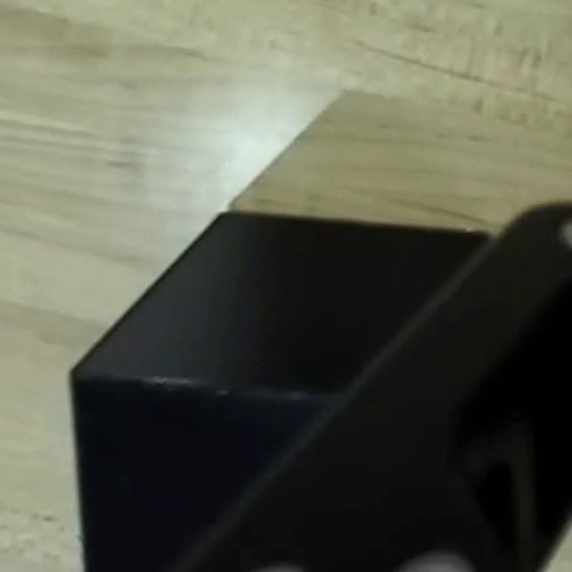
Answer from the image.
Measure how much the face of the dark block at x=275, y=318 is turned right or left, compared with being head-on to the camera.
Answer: Left by 7 degrees
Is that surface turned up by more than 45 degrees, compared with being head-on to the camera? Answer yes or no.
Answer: Yes
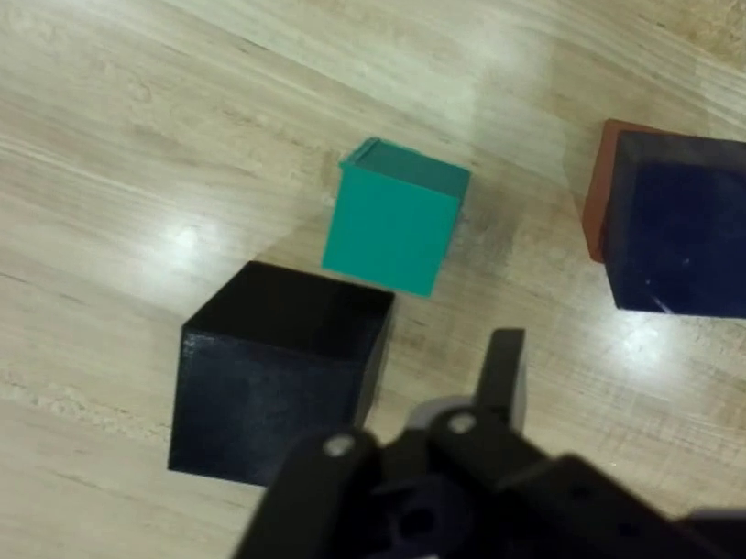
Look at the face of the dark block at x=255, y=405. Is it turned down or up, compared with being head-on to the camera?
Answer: Down
